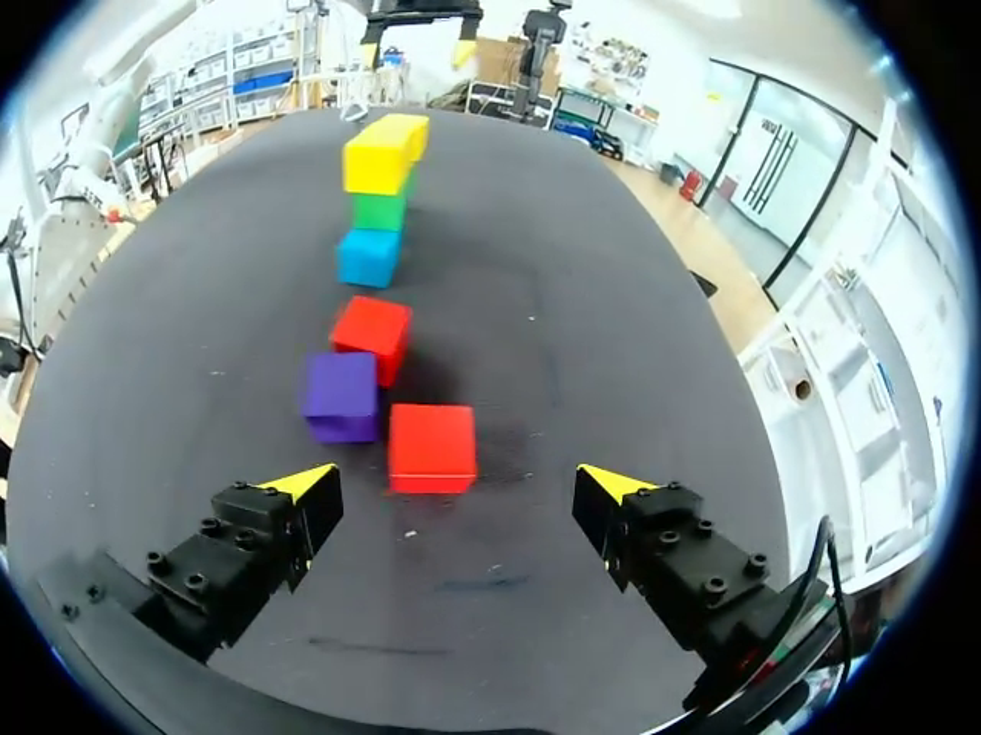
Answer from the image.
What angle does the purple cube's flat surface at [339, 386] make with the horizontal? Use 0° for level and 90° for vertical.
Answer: 1 deg.
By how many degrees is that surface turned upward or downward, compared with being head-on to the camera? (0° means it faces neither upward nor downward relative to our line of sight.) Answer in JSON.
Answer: {"direction": "up", "degrees": 30}
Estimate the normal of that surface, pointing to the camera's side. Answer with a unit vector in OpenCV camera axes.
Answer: [0.23, -0.54, -0.81]
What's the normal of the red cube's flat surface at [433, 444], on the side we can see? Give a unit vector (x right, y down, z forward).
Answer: [0.22, -0.53, -0.82]
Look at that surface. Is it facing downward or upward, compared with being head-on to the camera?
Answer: Up.
